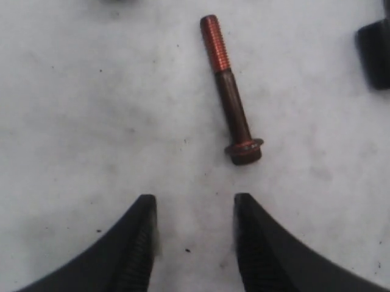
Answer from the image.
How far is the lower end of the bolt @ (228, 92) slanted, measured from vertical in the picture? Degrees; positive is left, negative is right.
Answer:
-16
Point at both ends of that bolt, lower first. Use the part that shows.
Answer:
(248, 163) and (206, 16)
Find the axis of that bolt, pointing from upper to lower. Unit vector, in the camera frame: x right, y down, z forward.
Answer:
(0.28, 0.95, 0.10)
